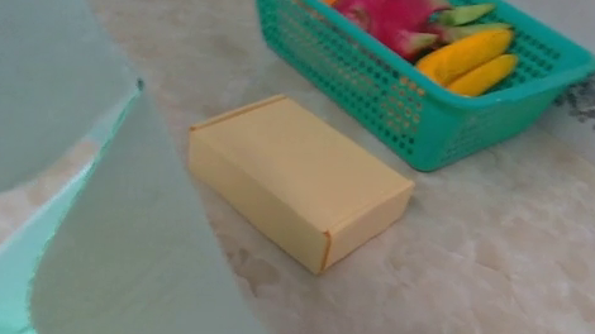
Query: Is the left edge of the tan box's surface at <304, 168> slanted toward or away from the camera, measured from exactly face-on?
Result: Toward.
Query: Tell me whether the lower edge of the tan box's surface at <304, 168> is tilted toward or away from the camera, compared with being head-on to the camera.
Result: Toward.
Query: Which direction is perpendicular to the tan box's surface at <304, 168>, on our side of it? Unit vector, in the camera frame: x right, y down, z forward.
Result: x=0.13, y=-0.78, z=-0.61
